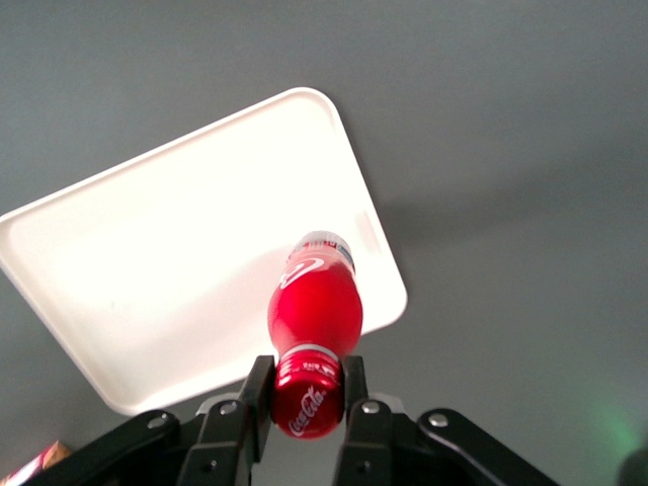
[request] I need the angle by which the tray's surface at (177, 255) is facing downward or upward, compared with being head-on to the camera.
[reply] Down by 21 deg
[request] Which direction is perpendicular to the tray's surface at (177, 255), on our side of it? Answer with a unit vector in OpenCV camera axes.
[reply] x=0.02, y=0.30, z=-0.95
